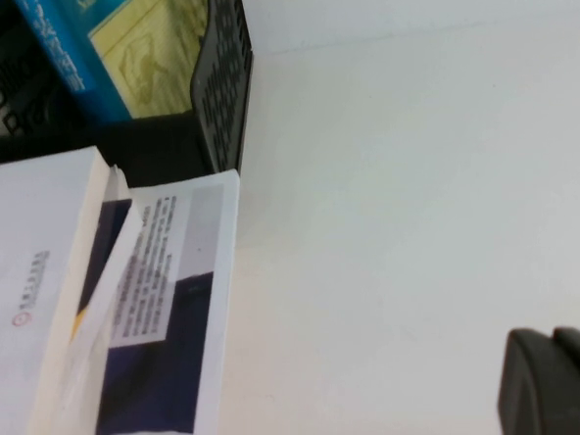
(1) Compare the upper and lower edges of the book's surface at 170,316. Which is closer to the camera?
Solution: lower
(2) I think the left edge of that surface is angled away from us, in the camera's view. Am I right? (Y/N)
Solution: Y
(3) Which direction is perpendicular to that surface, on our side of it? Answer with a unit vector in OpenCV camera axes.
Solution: x=-0.17, y=-0.74, z=-0.65
